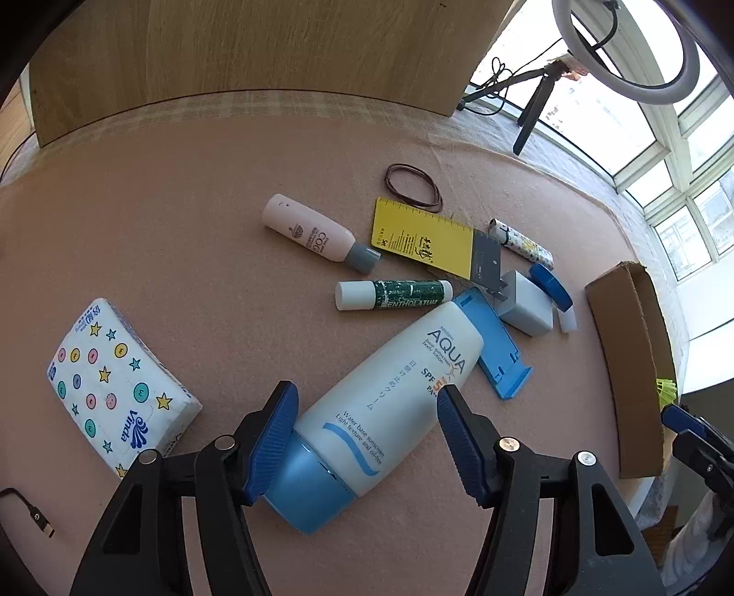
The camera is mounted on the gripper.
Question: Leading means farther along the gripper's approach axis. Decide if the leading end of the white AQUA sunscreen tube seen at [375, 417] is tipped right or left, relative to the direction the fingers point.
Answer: Right

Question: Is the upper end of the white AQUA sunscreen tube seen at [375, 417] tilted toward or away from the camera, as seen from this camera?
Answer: Away from the camera

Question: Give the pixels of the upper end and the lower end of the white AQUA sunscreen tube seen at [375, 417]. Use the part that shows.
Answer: [463, 310] and [279, 513]

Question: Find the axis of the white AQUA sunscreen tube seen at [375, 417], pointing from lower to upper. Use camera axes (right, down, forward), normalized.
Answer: [0.64, -0.54, 0.55]

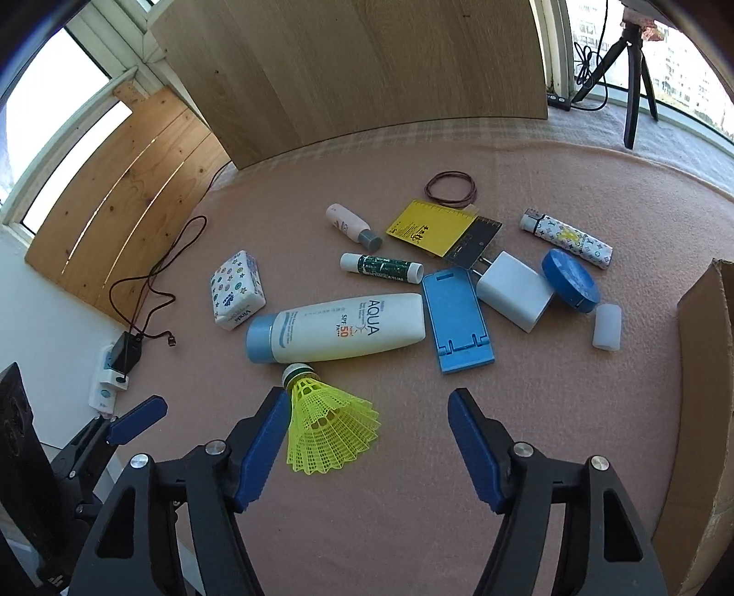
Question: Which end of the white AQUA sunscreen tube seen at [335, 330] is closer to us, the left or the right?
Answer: The right end

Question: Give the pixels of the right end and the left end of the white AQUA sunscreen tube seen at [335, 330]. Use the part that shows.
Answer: [425, 318] and [245, 342]

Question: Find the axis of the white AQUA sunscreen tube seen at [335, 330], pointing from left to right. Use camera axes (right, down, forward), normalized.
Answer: [0.96, -0.16, -0.25]

